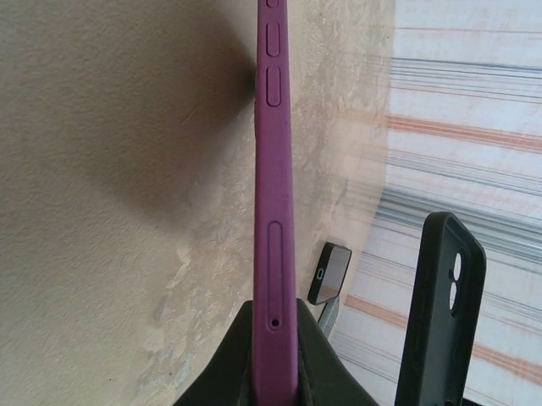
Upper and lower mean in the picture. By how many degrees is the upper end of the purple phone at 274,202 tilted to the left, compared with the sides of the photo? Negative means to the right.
1

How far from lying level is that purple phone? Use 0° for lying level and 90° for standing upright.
23 degrees

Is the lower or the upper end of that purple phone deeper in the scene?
the upper end

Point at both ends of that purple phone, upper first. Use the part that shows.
272,0 and 276,405

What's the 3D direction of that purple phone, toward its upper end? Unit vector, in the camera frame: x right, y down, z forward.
x=-0.01, y=-0.95, z=0.32

